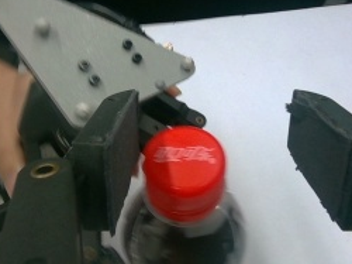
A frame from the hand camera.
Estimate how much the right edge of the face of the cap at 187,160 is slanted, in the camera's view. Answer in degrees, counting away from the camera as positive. -2
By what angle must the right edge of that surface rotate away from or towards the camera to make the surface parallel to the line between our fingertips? turn it away from the camera by 2 degrees
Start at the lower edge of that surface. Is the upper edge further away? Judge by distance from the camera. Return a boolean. true
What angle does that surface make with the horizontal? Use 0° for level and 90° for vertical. 3 degrees
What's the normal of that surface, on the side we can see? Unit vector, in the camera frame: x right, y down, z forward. [-0.05, -0.64, -0.76]
